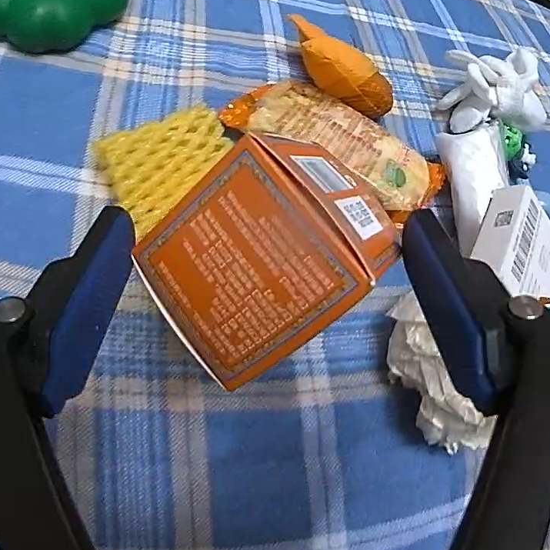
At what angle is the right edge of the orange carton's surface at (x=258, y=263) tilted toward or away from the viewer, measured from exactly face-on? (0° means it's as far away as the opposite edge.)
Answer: Toward the viewer by 22 degrees
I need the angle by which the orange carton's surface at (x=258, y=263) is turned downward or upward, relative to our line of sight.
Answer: Downward by 10 degrees
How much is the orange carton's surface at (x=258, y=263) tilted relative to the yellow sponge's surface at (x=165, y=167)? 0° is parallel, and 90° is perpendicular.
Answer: 54 degrees
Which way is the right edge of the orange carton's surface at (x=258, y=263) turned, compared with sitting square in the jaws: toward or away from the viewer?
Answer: Toward the viewer
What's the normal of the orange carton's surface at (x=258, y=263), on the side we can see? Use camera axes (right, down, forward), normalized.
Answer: (-0.34, 0.18, -0.92)
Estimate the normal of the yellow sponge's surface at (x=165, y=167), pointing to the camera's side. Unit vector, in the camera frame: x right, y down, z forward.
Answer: (0.48, -0.20, -0.85)
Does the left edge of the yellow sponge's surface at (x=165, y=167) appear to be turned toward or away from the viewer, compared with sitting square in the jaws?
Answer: Toward the viewer
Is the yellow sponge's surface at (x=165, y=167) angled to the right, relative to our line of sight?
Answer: Yep
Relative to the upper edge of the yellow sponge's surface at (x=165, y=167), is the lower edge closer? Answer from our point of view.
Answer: Yep
